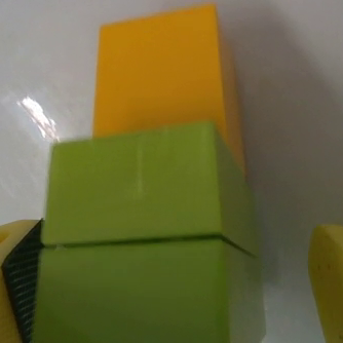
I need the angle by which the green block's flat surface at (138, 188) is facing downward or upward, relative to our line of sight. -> 8° up
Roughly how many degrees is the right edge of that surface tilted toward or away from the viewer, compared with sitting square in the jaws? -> 13° toward
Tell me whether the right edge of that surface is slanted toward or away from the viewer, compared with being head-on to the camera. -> toward
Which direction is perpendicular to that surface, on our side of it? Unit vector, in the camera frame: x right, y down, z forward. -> (-0.25, -0.17, -0.95)
